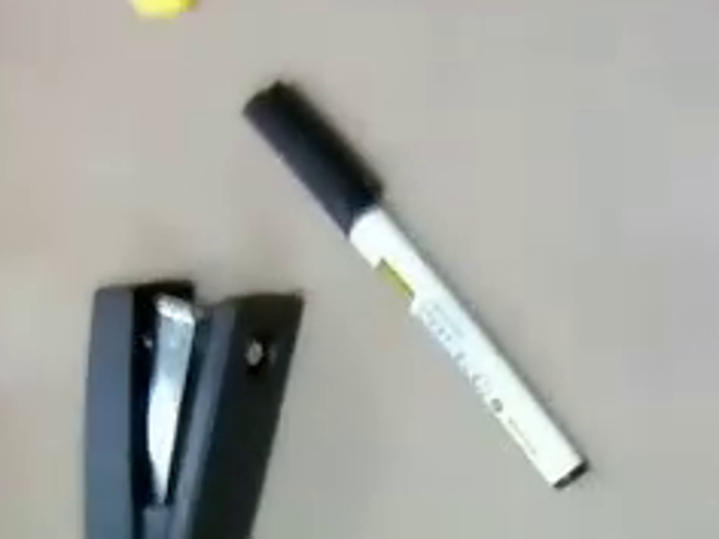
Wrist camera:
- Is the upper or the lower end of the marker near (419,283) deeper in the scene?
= upper
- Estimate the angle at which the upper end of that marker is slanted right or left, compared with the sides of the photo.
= 38° left
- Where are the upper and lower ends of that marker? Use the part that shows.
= (260,91) and (568,483)
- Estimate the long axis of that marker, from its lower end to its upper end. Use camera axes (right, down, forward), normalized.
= [-0.59, -0.77, 0.24]
